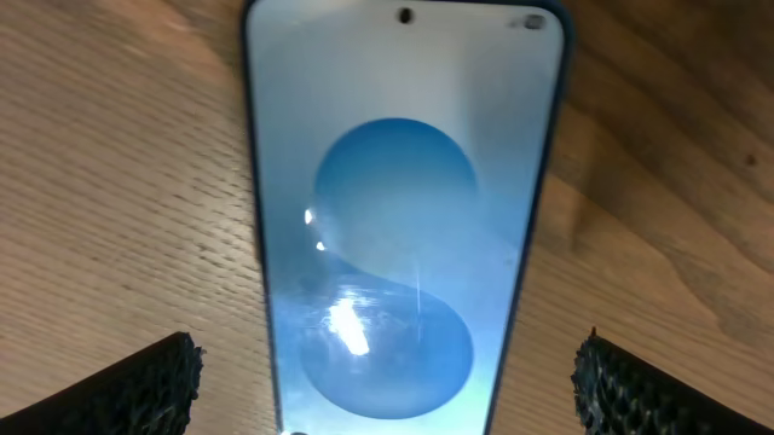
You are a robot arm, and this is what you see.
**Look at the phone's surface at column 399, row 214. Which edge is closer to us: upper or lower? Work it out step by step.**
Normal (right, down, forward): (-0.02, 0.39, -0.92)
Result: upper

